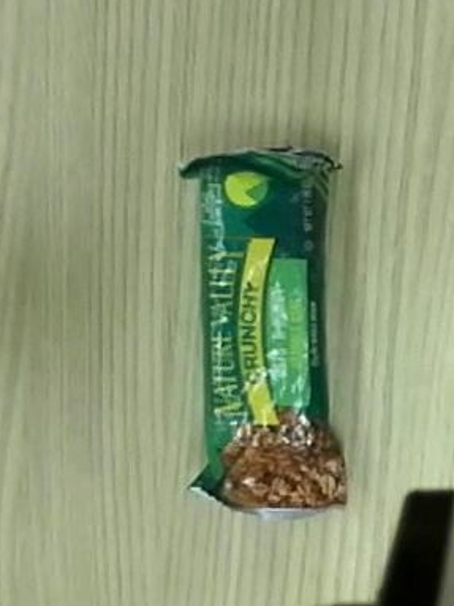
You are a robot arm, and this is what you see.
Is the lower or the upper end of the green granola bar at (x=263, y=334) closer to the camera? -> Upper.
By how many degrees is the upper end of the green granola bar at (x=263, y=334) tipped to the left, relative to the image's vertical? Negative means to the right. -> 3
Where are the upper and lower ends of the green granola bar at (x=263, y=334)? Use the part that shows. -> (x=253, y=149) and (x=273, y=515)
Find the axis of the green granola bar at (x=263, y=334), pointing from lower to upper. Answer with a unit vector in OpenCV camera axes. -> x=-0.05, y=-0.98, z=-0.17
